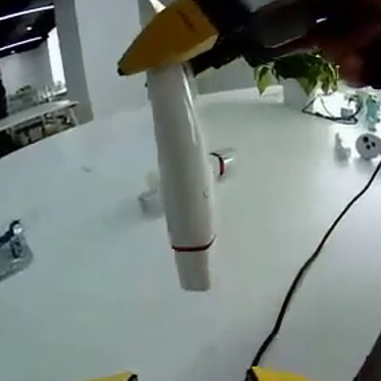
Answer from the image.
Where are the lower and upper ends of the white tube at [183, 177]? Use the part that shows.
[197, 291] and [169, 65]
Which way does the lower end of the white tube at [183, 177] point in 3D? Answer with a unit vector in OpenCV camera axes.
(0.11, 0.96, 0.25)
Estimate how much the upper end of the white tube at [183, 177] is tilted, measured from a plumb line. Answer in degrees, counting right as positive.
-1
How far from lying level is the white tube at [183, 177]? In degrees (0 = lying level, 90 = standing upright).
78 deg
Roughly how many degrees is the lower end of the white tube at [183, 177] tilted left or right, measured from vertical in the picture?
7 deg right
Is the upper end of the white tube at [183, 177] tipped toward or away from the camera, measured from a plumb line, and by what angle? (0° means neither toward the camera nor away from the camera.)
12 deg away
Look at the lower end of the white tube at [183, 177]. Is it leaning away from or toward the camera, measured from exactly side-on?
away
